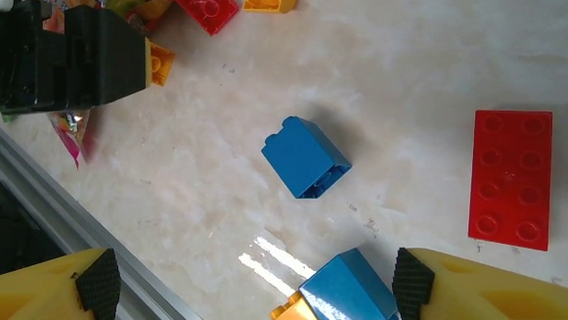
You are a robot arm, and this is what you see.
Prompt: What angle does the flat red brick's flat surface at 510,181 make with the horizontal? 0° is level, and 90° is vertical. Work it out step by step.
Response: Normal (right, down, forward): [-0.46, -0.09, -0.88]
Up: [-0.46, -0.08, -0.89]
Result: 1 deg

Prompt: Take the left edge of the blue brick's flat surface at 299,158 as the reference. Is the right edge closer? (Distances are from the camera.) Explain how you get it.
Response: Normal (right, down, forward): [-0.45, -0.08, -0.89]
Result: Yes

